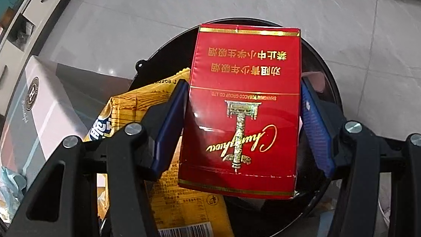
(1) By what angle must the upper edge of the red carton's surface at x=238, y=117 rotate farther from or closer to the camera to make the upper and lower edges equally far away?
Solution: turn it closer to the camera by 6°
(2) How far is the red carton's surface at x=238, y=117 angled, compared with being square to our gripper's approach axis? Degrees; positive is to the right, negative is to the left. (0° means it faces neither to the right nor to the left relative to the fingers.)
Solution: -7
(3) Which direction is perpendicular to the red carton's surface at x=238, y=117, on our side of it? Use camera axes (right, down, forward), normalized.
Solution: x=-0.22, y=-0.10, z=-0.97
